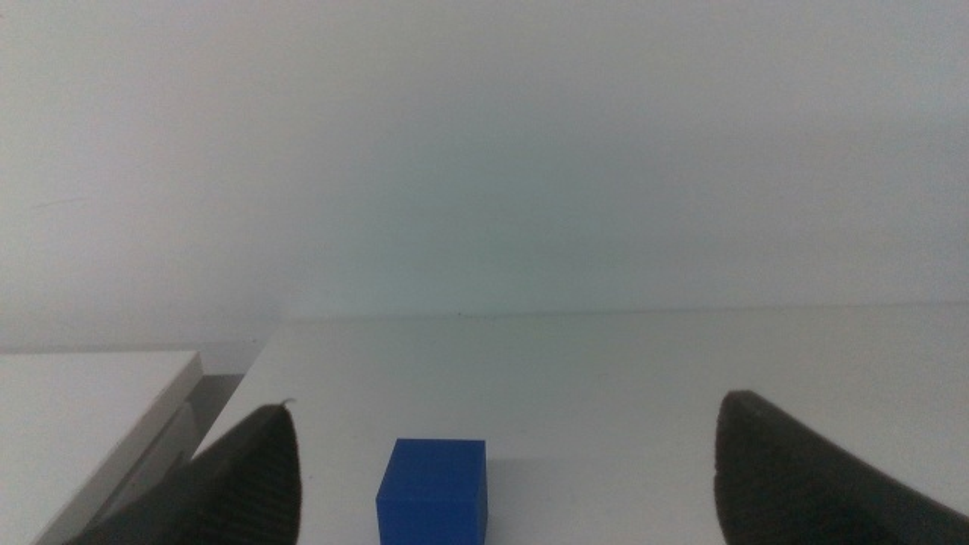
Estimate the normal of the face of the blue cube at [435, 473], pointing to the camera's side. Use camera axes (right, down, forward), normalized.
(-0.03, -0.92, -0.38)
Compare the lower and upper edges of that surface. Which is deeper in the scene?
The upper edge
